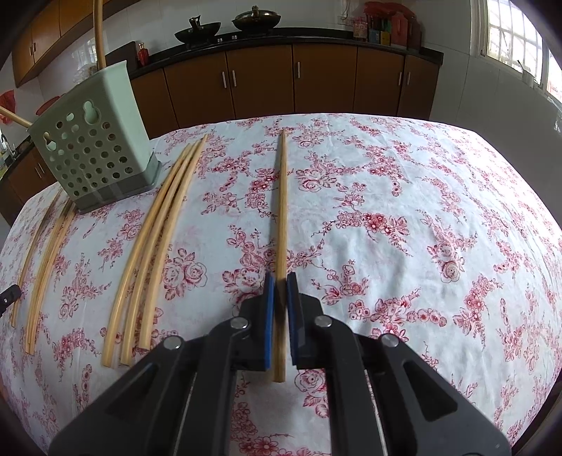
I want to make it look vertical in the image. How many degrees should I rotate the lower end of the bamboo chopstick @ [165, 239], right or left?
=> turn it right by 16 degrees
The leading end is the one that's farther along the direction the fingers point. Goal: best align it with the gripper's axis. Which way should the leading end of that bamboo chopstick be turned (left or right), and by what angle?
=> turn it right by 5 degrees
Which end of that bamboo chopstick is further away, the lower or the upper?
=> upper
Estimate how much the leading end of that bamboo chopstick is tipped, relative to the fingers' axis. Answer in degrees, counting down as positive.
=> -36
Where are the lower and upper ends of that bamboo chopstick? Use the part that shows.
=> [143, 348] and [206, 135]
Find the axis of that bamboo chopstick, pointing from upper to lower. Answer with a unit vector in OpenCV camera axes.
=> (0.07, 0.77, -0.63)
